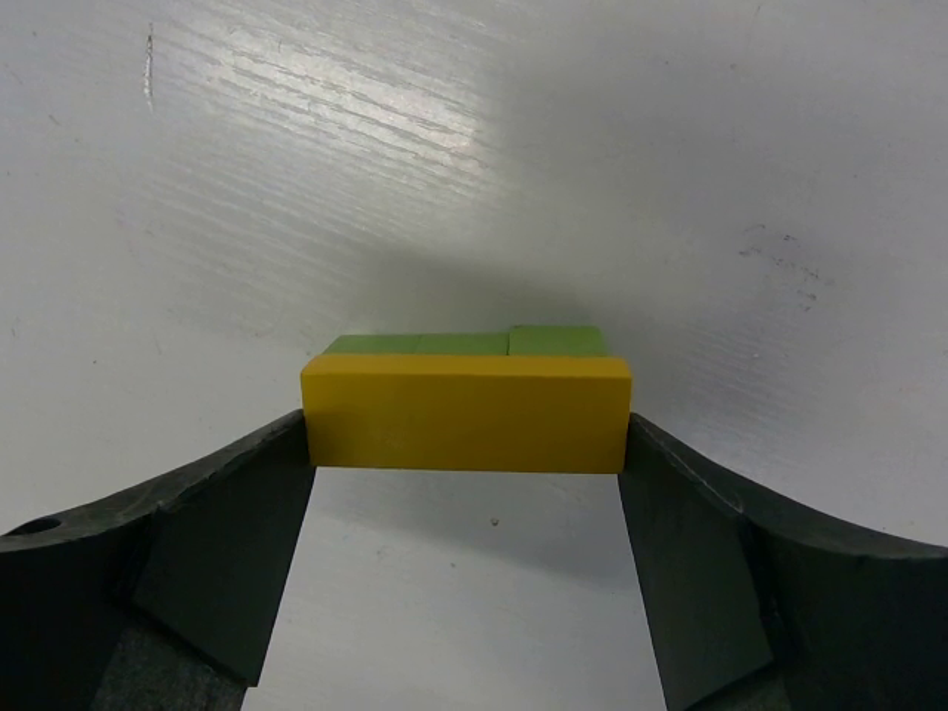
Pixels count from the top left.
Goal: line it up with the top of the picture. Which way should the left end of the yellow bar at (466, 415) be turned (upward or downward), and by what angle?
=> Turn it 1 deg down.
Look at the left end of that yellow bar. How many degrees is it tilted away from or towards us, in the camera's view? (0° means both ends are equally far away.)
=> 5 deg away.
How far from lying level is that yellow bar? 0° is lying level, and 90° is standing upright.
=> 1 deg.
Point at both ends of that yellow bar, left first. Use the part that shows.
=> (299, 412) and (630, 417)
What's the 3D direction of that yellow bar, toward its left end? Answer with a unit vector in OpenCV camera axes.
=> x=-1.00, y=-0.01, z=0.07
